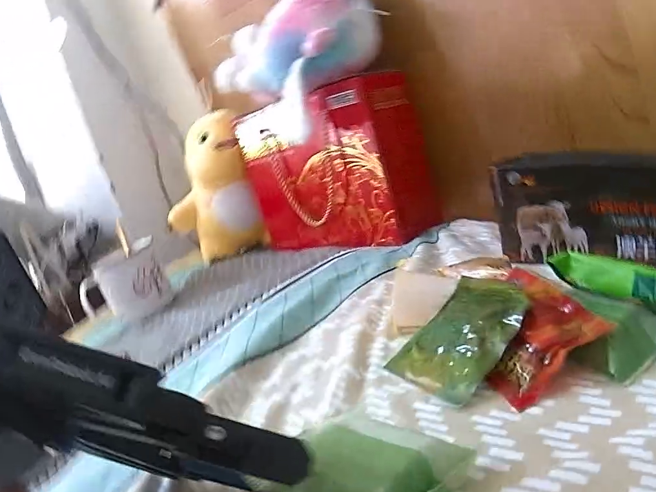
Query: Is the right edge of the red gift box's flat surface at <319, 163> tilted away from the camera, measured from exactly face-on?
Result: No.
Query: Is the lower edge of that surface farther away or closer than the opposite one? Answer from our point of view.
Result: Farther away.
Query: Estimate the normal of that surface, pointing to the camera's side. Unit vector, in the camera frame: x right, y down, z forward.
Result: x=-0.59, y=0.35, z=-0.73
